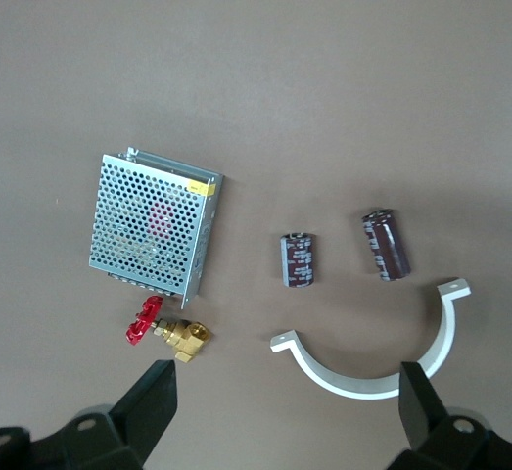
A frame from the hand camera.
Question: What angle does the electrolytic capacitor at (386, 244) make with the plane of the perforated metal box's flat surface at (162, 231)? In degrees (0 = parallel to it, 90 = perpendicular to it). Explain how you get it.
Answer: Ends: lower (397, 279); upper (375, 211)
Axis, upper to lower (right, down, forward): (0.34, 0.94, 0.08)
Other normal: (-0.26, 0.22, -0.94)
Result: 2 degrees

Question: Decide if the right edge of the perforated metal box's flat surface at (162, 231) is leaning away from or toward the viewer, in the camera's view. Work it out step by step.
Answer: Normal (right, down, forward): (-0.26, 0.22, -0.94)
Result: Toward the viewer

